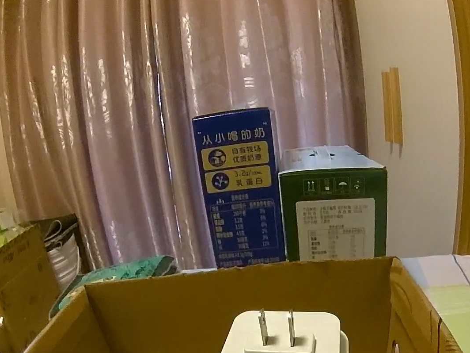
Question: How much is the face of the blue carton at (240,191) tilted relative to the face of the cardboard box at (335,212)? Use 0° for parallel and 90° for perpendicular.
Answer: 2°

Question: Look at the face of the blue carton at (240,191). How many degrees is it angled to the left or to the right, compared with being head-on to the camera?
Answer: left by 8°

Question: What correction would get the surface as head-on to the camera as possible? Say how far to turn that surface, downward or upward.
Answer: turn it up by 13°

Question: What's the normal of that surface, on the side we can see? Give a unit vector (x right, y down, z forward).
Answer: (-0.15, 0.18, -0.97)

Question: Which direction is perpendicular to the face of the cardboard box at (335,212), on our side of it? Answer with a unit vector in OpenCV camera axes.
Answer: (-0.18, 0.18, -0.97)

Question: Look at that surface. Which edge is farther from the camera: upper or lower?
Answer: lower

